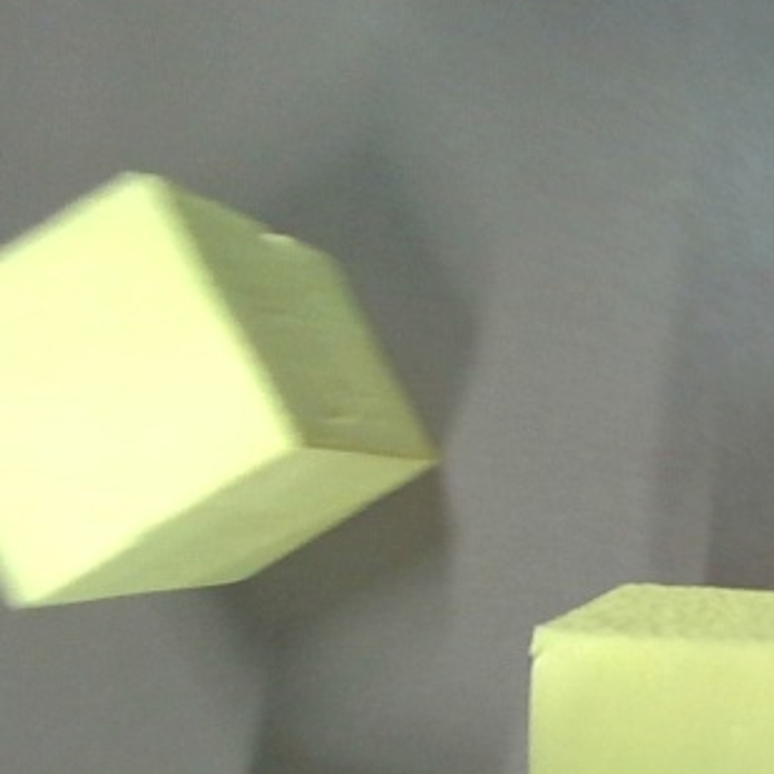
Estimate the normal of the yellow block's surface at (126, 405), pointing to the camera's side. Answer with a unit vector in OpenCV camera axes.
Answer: x=-0.45, y=-0.11, z=-0.89
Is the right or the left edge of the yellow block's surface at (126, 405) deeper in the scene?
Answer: The left edge
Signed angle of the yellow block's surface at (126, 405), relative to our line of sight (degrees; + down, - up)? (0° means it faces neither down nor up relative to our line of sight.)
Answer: -6
